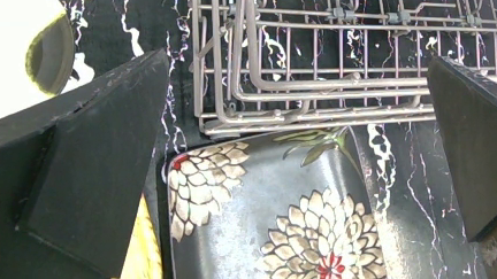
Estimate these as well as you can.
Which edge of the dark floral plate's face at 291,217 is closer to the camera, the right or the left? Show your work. Normal (right, down, forward): x=0.23, y=-0.10, z=-0.97
Result: Left.
